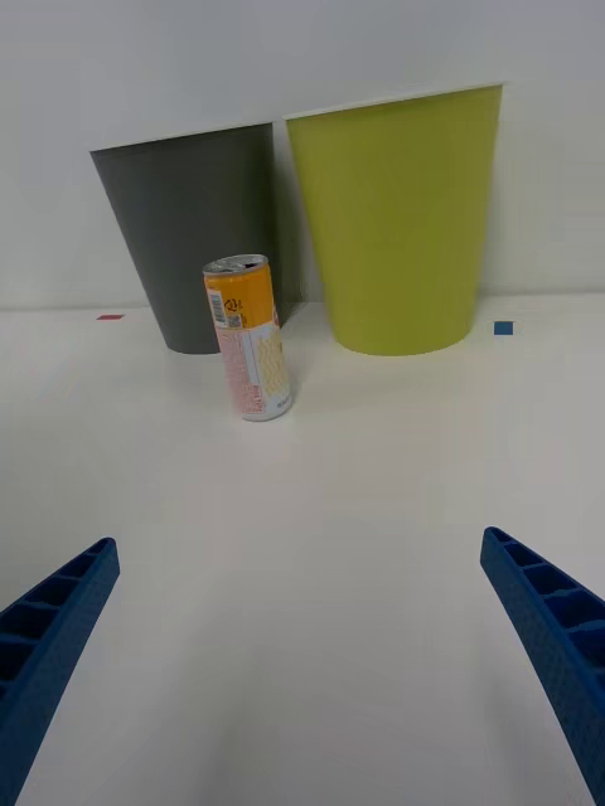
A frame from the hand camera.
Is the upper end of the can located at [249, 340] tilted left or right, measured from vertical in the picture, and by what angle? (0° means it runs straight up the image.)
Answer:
14° left
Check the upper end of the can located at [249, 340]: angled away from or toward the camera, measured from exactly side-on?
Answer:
toward
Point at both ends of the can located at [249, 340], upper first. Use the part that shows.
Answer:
[228, 257] and [269, 419]
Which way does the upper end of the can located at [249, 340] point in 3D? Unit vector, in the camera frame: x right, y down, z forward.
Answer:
x=-0.17, y=-0.85, z=-0.50
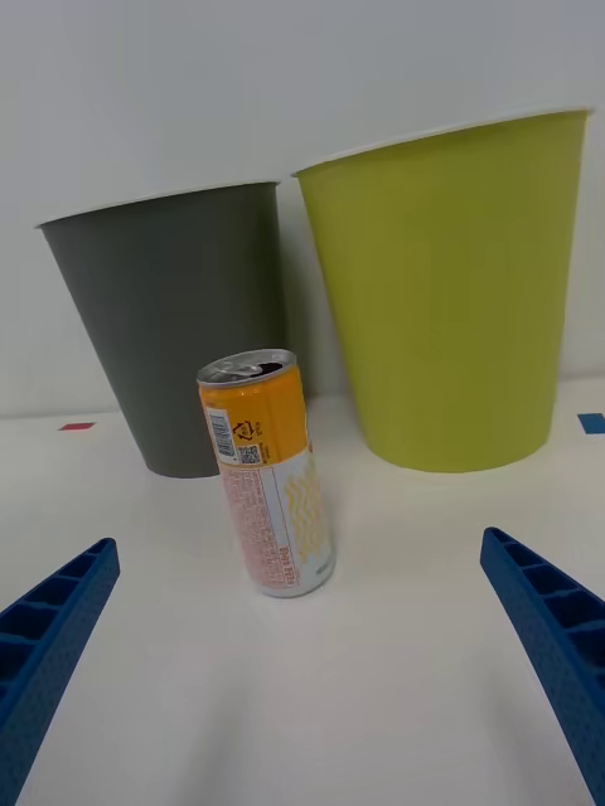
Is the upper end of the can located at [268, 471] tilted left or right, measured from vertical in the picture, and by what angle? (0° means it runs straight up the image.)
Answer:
13° left
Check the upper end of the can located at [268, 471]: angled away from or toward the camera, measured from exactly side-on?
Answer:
toward
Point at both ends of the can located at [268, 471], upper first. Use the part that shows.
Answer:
[240, 353] and [297, 595]
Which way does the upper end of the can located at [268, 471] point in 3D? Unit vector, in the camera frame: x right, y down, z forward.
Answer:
x=-0.18, y=-0.92, z=-0.36
